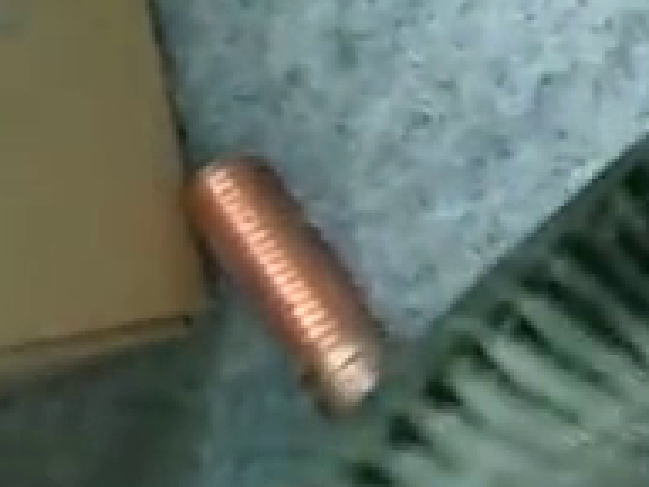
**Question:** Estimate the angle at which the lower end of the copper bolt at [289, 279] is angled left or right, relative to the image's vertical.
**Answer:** right by 35°

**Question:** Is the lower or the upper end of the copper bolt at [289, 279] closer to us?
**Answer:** lower

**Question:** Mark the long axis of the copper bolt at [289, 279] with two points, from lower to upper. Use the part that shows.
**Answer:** [369, 395] and [209, 164]

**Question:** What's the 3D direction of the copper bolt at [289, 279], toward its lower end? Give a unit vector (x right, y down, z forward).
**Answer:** x=0.52, y=0.75, z=-0.40

